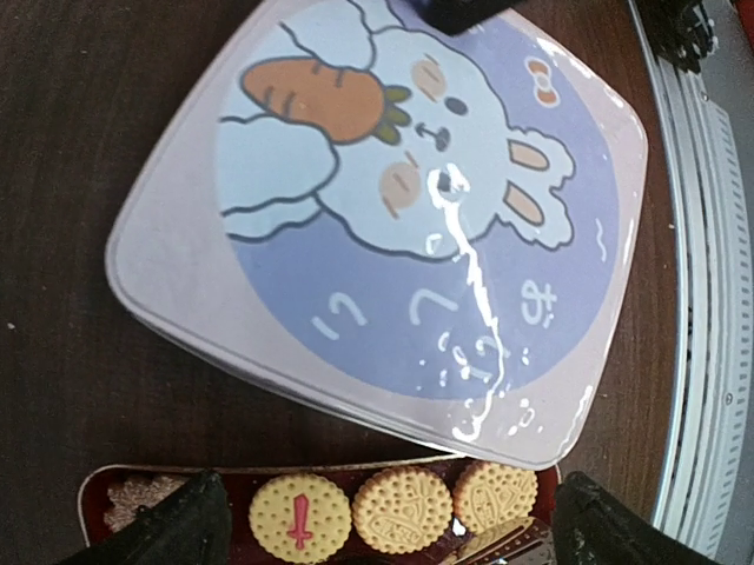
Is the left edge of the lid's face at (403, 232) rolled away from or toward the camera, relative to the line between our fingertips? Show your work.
Normal (right, down, forward): (0.22, -0.10, -0.97)
Line between the fingertips: (1.00, 0.00, -0.04)
Result: Toward the camera.

